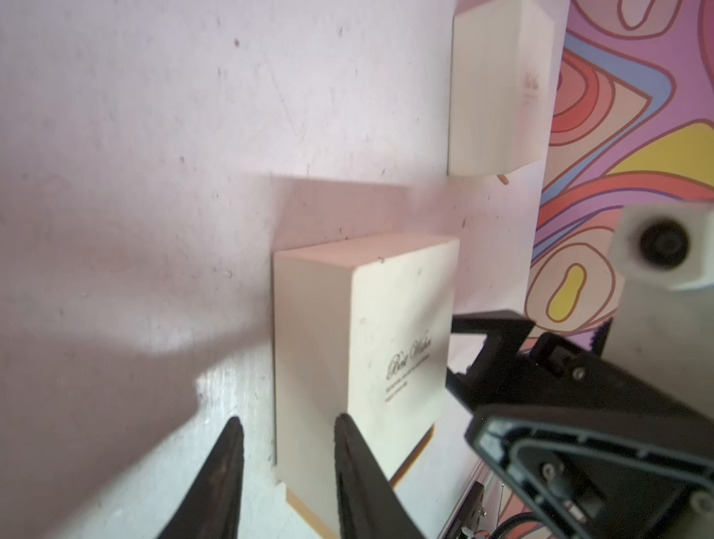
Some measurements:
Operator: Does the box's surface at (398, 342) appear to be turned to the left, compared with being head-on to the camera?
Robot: No.
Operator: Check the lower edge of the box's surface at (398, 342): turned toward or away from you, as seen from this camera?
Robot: Away.
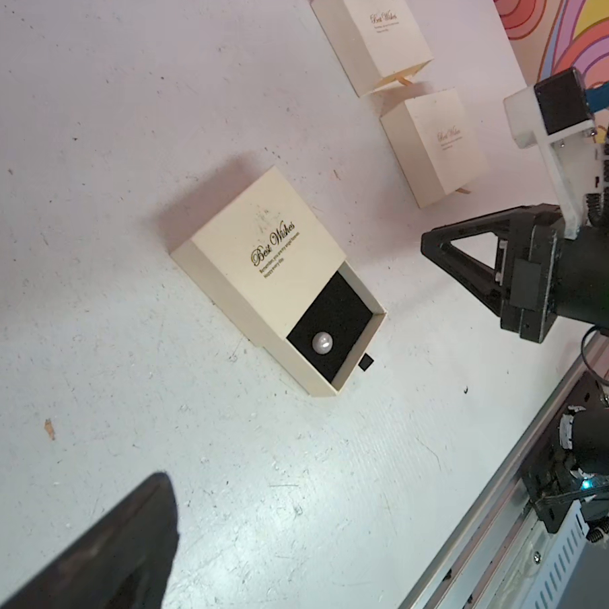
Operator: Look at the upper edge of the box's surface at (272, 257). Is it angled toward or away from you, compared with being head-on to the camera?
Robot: Away.
